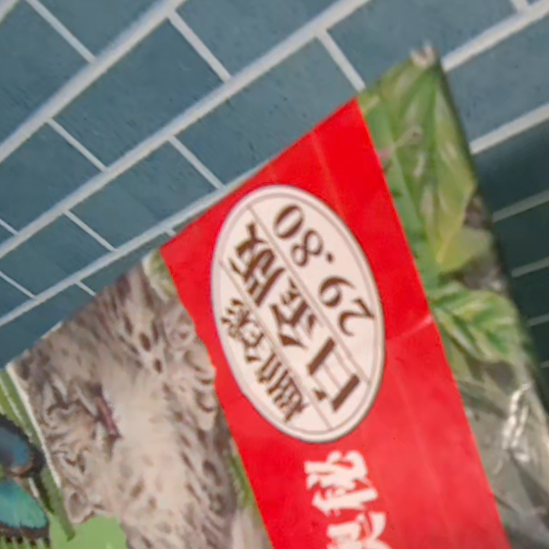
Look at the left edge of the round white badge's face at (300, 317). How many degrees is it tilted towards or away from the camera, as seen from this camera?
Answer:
away from the camera by 50 deg
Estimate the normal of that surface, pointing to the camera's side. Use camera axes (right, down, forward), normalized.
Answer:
(-0.78, 0.07, -0.62)
